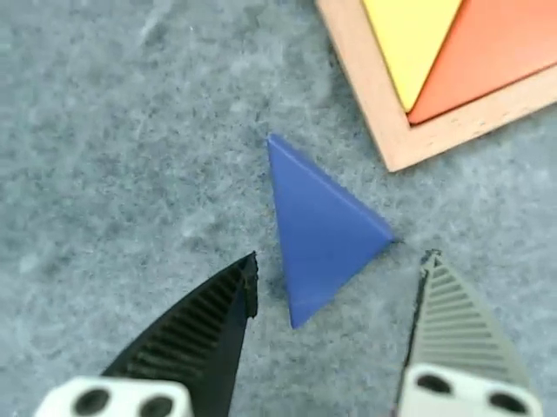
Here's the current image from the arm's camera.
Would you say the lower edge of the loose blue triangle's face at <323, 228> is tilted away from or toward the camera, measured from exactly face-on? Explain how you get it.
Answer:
Normal (right, down, forward): (-0.02, 0.26, -0.96)
Result: away from the camera
